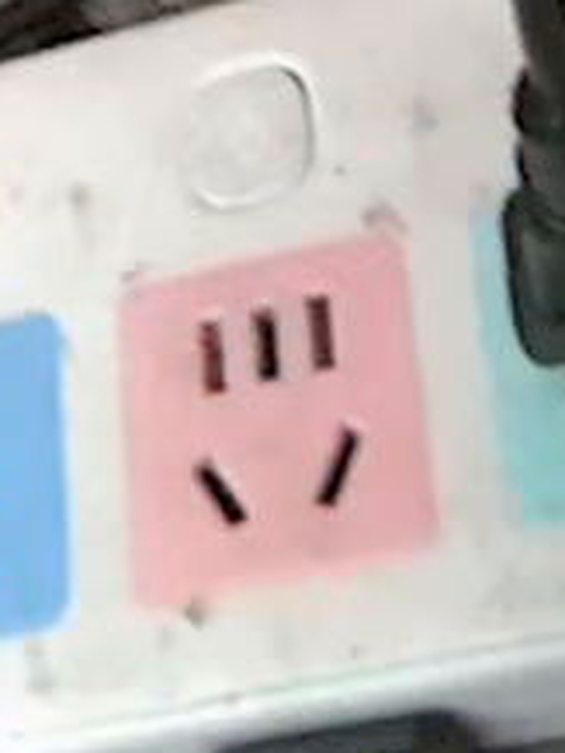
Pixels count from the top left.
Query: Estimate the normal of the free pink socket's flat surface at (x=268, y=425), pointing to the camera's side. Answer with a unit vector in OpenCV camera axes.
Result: x=-0.33, y=-0.31, z=-0.89
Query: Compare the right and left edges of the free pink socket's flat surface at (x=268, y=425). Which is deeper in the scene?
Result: The left edge
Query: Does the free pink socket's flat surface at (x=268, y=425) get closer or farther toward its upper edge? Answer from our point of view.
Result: Farther
